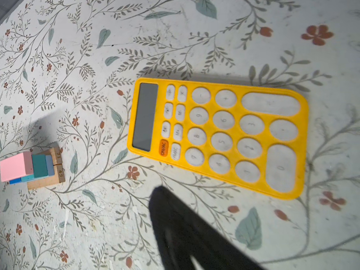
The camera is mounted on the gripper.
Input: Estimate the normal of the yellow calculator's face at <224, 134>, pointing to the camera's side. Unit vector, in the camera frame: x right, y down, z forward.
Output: [-0.16, 0.02, -0.99]
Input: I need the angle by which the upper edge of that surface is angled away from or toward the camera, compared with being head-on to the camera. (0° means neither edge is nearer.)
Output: toward by 1 degree
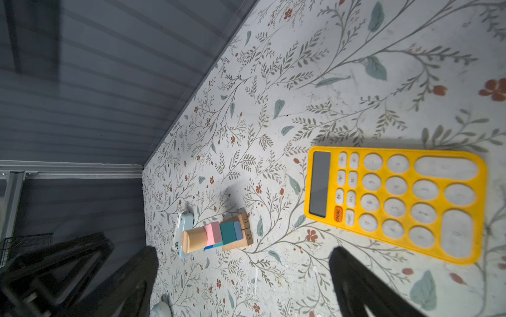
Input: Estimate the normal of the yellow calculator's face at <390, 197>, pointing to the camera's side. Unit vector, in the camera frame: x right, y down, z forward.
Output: [-0.64, -0.05, -0.77]
